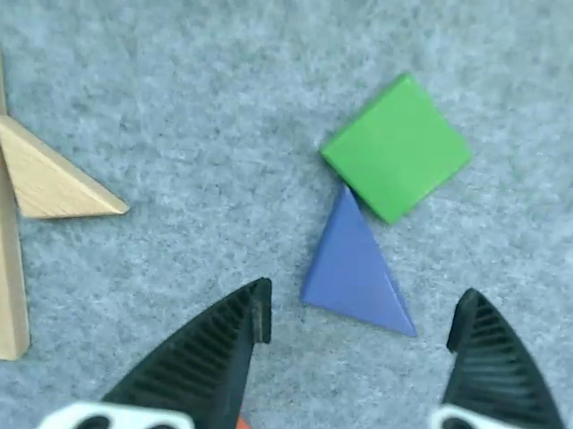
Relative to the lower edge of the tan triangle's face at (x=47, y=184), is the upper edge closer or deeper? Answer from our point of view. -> Closer.
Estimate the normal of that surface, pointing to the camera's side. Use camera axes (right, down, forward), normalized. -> (-0.01, 0.31, -0.95)
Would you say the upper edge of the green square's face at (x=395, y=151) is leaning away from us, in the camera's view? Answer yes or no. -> No.
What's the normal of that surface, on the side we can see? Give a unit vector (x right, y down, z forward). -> (-0.06, 0.32, -0.94)
